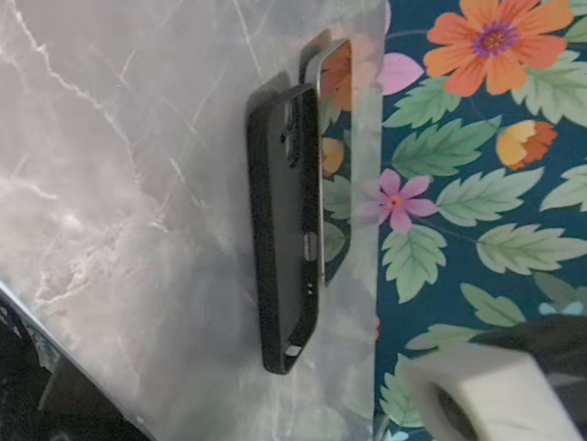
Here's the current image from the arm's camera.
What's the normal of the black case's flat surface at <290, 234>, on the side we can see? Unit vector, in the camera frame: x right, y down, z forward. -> x=0.97, y=0.01, z=-0.24
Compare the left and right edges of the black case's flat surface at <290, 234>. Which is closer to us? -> The left edge
